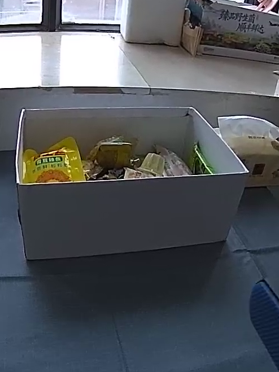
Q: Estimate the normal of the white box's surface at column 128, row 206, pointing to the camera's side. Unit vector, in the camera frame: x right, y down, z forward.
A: [0.25, 0.58, -0.77]
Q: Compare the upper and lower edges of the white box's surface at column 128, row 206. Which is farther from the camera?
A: the lower edge
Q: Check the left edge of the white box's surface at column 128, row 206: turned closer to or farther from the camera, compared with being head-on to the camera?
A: closer to the camera
